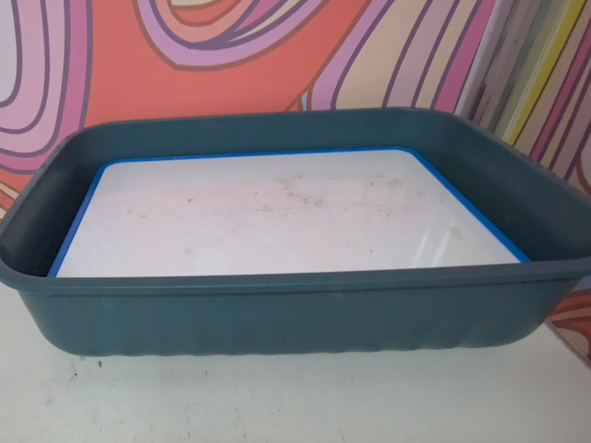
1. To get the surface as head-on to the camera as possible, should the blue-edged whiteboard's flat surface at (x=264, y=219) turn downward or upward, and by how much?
turn it 61 degrees down
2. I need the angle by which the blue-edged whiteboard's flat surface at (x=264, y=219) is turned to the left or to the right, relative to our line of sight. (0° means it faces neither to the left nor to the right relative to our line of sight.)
7 degrees right
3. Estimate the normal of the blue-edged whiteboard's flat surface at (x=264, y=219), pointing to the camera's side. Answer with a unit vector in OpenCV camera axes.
[0.10, -0.87, -0.48]
